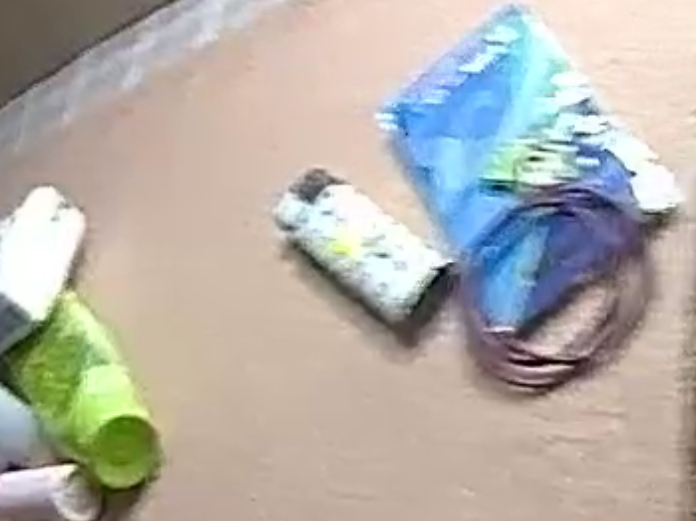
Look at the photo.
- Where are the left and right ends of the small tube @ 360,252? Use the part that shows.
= 282,193 and 439,310
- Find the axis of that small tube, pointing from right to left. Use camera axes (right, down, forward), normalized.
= (-0.48, -0.36, 0.80)
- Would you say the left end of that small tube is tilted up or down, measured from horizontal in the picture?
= up
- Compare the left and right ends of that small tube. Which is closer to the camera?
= right
